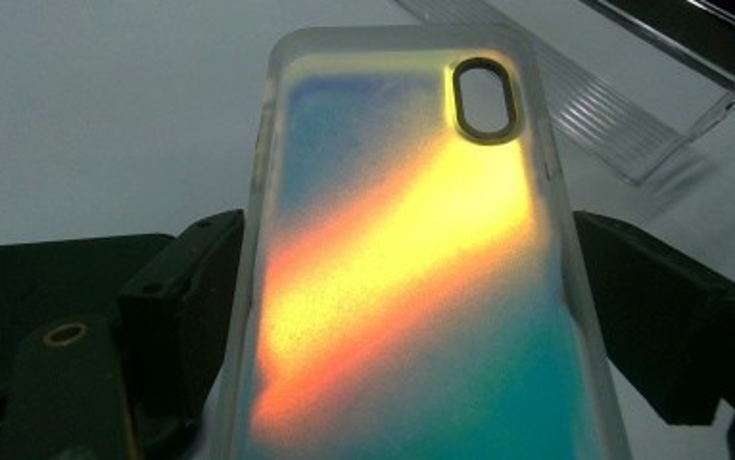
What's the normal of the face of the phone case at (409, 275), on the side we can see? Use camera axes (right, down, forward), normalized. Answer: (-0.05, -0.40, -0.91)
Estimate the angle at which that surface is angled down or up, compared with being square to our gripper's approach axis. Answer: up by 41 degrees
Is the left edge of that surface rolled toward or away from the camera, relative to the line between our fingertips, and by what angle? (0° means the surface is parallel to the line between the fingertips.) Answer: away from the camera by 4 degrees
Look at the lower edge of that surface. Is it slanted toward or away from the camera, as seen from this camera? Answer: toward the camera
